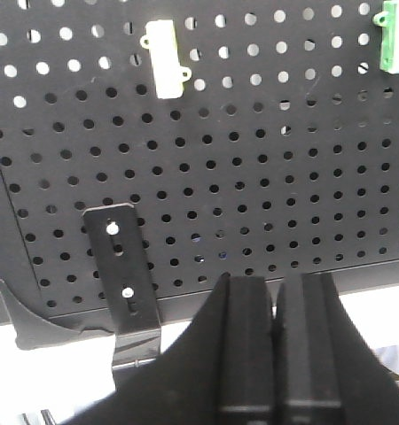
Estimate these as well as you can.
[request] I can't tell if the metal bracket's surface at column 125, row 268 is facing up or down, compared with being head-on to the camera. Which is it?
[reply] down
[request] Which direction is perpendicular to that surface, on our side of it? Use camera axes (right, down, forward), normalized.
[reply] [0.01, 0.38, -0.92]
